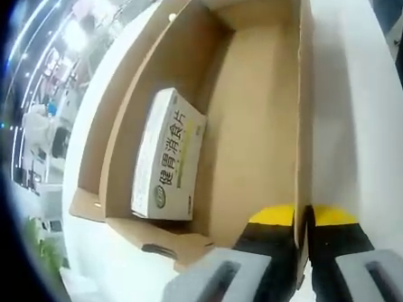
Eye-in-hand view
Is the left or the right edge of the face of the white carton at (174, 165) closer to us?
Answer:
the left edge
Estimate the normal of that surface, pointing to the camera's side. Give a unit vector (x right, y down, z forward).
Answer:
x=0.79, y=0.01, z=-0.61
